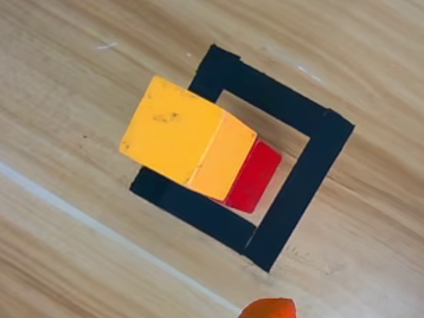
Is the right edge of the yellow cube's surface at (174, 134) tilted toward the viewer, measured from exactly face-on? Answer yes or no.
Yes
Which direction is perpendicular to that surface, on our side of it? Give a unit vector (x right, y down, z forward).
[-0.43, -0.22, -0.88]
